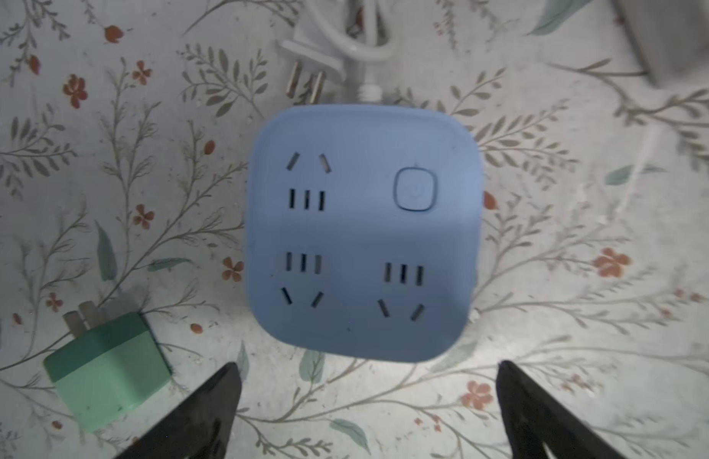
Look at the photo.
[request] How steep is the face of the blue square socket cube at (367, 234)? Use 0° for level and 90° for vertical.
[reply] 1°
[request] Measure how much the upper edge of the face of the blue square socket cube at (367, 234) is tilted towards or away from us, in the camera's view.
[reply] towards by 6°
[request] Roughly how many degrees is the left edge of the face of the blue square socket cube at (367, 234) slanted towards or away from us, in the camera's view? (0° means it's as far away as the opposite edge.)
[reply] away by 7°
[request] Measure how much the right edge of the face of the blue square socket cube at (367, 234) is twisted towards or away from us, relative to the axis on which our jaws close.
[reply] towards by 7°
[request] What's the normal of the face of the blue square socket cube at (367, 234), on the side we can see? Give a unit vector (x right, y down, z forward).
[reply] [-0.17, 0.09, -0.98]
